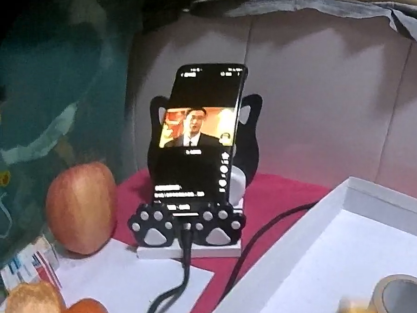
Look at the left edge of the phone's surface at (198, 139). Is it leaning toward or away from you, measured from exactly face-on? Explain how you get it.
Normal (right, down, forward): x=-0.14, y=-0.36, z=-0.92
Result: Away
